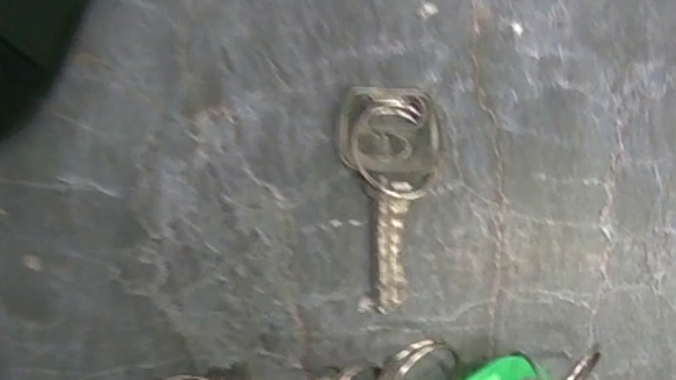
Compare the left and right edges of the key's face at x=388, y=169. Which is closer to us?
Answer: left
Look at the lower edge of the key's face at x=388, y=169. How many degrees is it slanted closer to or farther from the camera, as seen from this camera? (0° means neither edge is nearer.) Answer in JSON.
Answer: {"direction": "closer", "degrees": 10}
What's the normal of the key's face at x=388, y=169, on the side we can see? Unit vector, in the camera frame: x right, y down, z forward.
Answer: [0.15, -0.15, -0.98]
